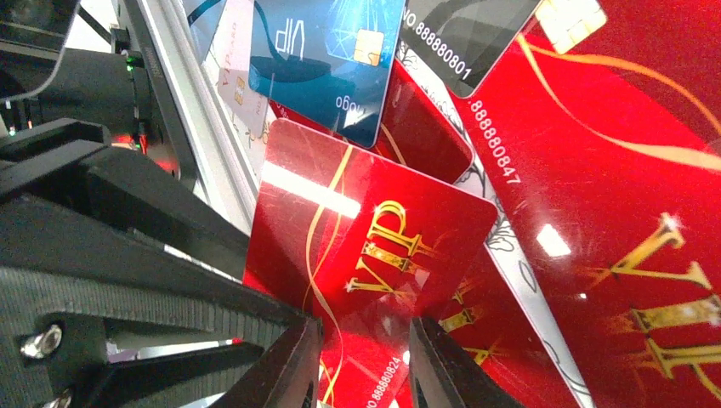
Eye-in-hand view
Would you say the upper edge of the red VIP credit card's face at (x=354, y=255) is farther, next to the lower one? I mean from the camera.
no
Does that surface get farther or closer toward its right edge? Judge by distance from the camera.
closer
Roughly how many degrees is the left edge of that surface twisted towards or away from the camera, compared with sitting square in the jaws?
15 degrees away
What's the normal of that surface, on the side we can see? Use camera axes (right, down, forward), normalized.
(-0.29, 0.34, -0.90)
